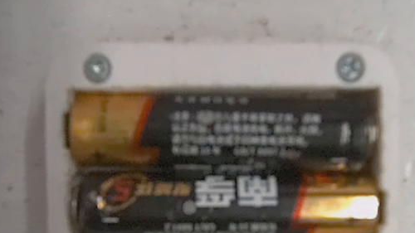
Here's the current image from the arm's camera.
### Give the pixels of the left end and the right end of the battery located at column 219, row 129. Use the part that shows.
column 65, row 130 and column 378, row 128

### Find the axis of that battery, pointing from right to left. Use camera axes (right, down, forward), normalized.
x=-0.99, y=0.01, z=-0.15

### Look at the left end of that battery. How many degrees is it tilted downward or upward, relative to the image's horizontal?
0°

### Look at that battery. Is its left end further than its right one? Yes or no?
no

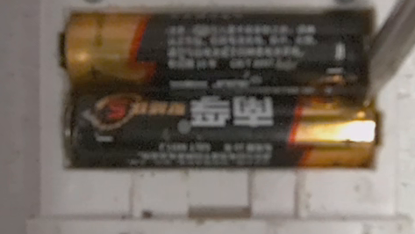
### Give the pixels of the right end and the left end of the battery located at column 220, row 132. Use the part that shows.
column 378, row 132 and column 66, row 133

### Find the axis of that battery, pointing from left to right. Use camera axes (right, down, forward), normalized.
x=1.00, y=-0.01, z=0.02

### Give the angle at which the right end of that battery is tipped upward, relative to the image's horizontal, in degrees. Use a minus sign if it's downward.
0

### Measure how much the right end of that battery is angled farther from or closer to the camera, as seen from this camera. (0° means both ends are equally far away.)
2° farther from the camera

